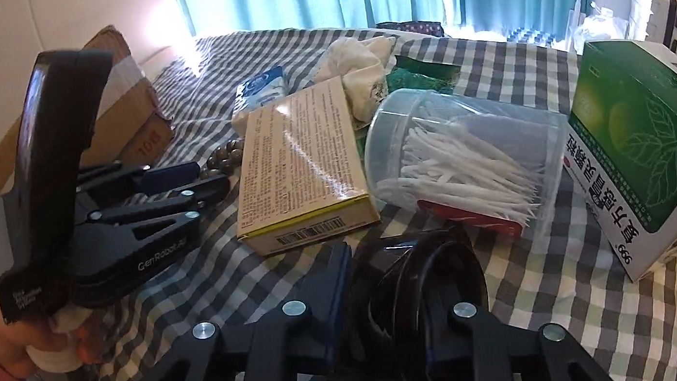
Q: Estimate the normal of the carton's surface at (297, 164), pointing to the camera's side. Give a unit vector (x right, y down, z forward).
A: x=-0.35, y=-0.52, z=-0.78
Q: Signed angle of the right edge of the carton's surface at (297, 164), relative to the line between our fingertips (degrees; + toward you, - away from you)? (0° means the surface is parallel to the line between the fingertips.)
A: 14
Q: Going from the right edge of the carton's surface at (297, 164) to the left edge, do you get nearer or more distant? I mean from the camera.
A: more distant
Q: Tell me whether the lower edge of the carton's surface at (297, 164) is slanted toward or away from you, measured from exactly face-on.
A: toward
